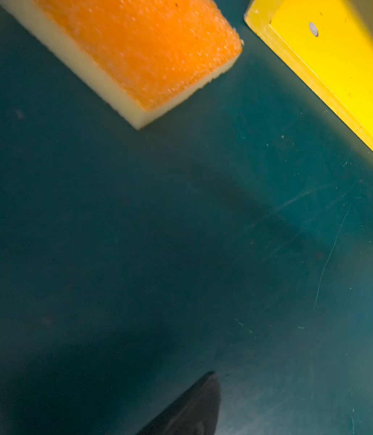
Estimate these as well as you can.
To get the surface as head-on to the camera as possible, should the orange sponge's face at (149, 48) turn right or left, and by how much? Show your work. Normal (right, down, forward): [0.23, -0.19, -0.96]
Result: Turn it 17° left.
